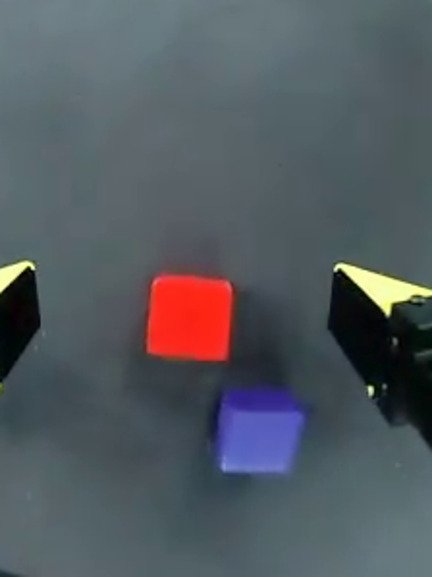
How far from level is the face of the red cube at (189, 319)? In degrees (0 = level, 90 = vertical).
0°

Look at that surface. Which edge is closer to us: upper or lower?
upper

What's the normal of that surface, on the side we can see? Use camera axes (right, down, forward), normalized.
x=0.05, y=0.09, z=-0.99

